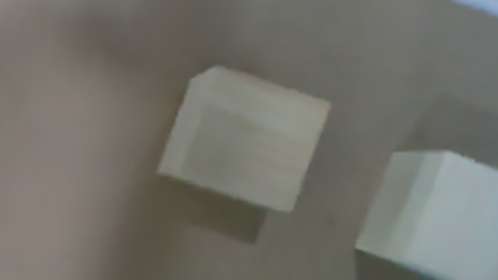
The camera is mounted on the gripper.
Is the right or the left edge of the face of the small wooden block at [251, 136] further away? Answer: right
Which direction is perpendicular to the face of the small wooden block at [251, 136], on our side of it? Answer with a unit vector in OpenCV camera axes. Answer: x=0.26, y=0.00, z=-0.97
